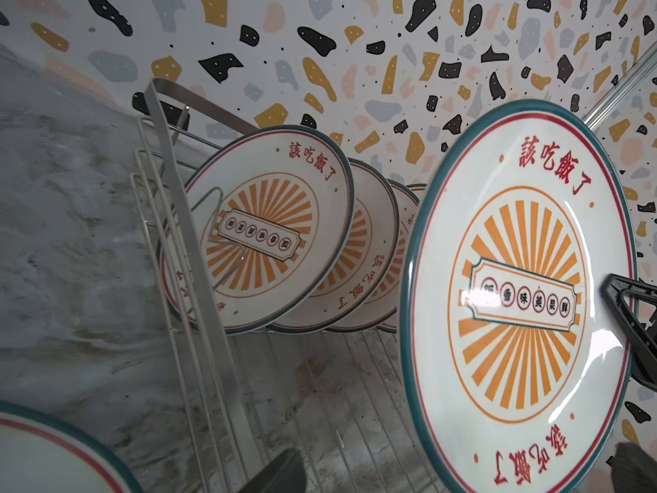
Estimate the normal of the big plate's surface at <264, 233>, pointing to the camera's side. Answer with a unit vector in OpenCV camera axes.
[-0.51, -0.43, -0.75]
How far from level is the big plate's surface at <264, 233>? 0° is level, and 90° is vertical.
70 degrees.
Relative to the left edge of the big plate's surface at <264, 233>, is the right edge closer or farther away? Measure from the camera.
Closer.
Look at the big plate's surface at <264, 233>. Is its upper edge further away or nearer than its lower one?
Further away.
